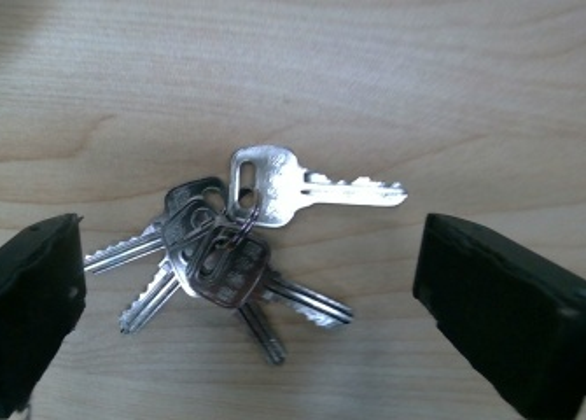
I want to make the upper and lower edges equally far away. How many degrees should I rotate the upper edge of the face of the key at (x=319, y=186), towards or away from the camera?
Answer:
turn it 2° away from the camera
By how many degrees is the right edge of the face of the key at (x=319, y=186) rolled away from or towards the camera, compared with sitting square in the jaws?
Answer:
3° towards the camera
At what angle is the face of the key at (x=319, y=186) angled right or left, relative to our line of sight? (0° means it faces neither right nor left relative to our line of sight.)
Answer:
13° right
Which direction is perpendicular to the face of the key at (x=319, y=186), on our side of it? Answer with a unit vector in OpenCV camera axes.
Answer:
[0.15, 0.09, -0.98]
